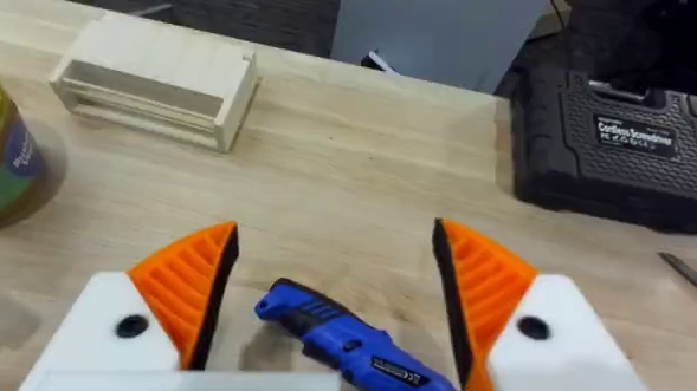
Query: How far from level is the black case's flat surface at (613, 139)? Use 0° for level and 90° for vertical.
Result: 1 degree
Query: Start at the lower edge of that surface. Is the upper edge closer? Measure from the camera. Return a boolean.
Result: false
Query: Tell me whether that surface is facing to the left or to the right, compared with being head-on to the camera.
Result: to the right
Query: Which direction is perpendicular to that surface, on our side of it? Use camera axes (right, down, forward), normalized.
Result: [0.14, -0.45, -0.88]
